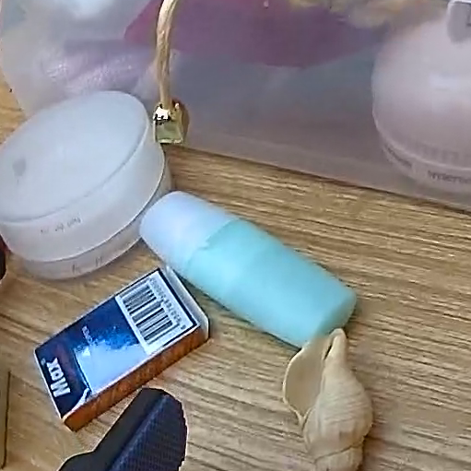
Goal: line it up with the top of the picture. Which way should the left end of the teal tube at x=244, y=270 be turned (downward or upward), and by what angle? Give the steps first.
Ends: left x=148, y=206; right x=342, y=331
Result: turn it 33° downward

